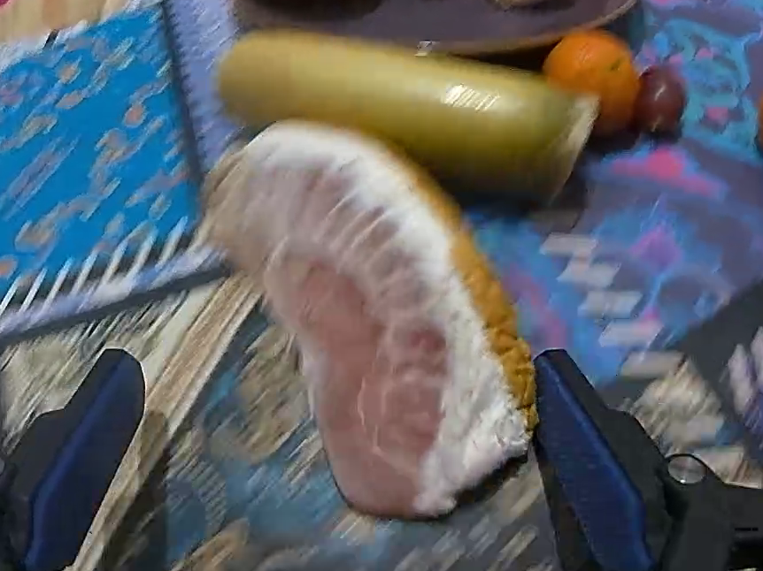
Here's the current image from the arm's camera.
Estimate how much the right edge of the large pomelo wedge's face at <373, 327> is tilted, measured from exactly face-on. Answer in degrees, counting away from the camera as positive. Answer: -30
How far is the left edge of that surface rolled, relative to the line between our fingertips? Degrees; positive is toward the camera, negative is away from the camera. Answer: -35
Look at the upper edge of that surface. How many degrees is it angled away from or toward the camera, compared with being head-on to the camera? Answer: Away from the camera by 2°
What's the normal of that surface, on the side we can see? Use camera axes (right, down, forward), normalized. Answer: (-0.49, -0.09, -0.87)
